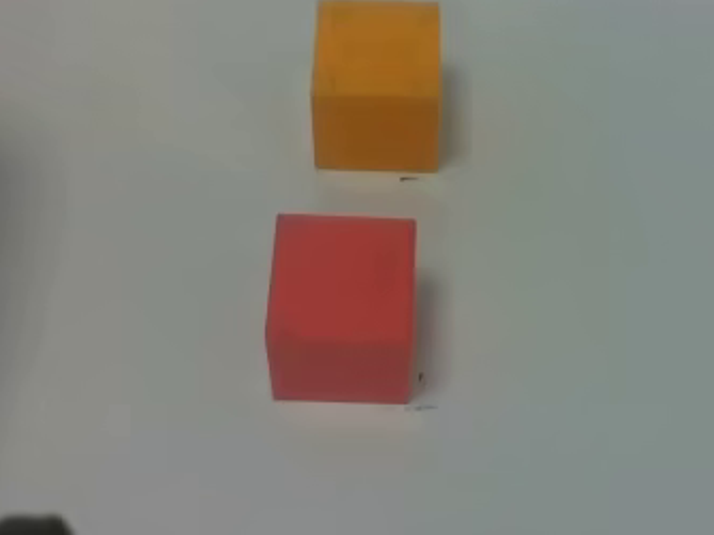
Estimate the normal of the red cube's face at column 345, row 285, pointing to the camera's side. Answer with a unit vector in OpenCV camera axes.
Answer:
[0.02, -0.53, -0.85]
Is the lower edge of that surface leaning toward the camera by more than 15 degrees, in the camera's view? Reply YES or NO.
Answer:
YES
